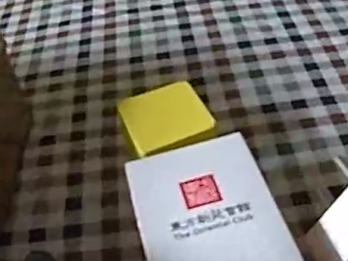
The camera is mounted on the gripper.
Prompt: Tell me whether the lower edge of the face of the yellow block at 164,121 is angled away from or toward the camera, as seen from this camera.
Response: toward

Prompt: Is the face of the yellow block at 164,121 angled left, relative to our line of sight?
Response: yes

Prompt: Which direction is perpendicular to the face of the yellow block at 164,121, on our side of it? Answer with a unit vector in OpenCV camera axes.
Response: x=-0.13, y=-0.70, z=-0.70

